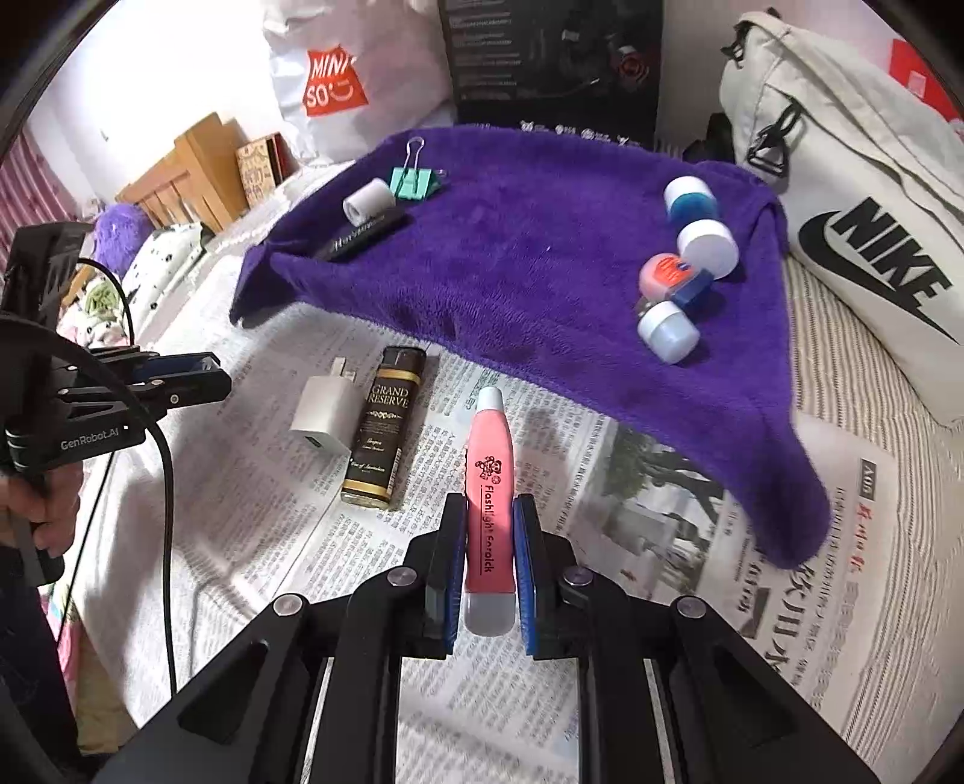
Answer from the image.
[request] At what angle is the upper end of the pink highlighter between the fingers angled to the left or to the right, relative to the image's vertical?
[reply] 0°
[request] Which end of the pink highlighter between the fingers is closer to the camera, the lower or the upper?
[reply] the lower end
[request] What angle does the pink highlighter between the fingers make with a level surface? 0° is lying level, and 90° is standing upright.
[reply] 4°
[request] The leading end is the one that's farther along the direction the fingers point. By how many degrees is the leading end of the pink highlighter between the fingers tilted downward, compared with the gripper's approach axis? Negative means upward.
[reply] -44
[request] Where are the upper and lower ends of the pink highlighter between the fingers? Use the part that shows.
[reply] (490, 386) and (489, 636)
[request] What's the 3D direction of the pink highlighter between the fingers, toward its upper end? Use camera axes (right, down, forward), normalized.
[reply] [0.02, -0.83, 0.56]
